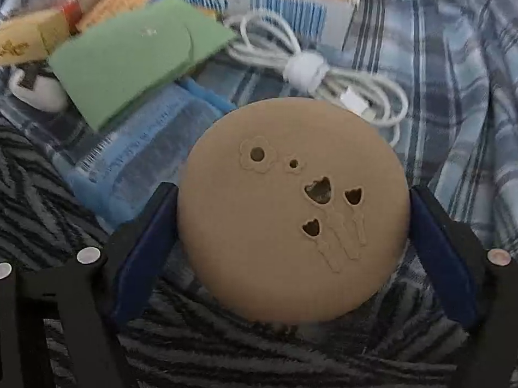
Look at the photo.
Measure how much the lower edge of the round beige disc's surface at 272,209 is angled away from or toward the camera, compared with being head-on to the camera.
11 deg toward
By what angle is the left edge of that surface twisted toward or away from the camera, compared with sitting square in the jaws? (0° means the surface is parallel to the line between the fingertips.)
0 deg
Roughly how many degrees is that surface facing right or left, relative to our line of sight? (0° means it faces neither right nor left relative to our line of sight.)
2 deg left
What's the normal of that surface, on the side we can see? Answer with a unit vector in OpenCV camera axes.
x=-0.08, y=-0.23, z=-0.97
